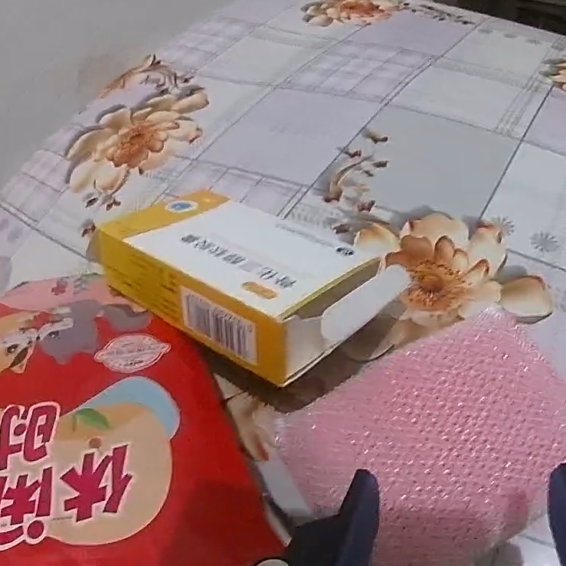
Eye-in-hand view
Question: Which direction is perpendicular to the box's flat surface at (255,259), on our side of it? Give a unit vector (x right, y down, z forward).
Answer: [0.05, -0.86, -0.51]

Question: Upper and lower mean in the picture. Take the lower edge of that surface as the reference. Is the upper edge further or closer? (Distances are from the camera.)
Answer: Further.

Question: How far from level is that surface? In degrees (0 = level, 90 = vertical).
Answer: 27°.

